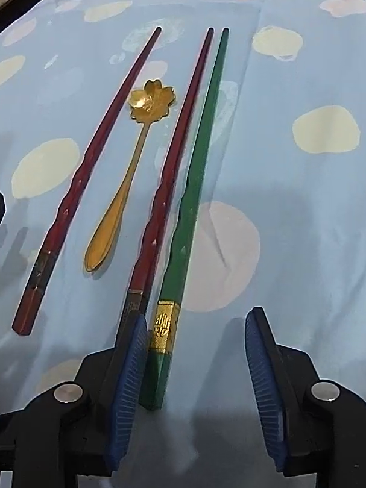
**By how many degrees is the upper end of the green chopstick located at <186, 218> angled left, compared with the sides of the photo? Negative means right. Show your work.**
Ends: upper <226, 28>; lower <149, 410>
Result: -12

